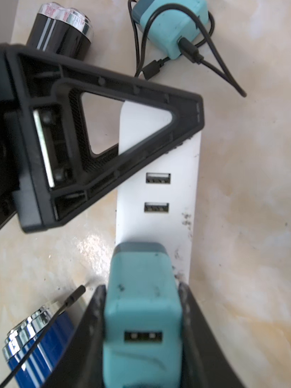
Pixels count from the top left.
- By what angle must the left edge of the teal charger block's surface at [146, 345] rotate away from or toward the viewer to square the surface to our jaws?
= Turn it away from the viewer by 1°
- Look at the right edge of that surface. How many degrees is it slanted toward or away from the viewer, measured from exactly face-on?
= Away from the viewer by 3°
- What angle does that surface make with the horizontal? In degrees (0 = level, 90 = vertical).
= 22°
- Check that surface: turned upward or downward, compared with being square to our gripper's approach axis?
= Upward
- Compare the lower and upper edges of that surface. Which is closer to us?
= The upper edge
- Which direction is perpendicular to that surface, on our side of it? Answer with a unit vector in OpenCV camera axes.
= x=0.04, y=0.14, z=-0.99
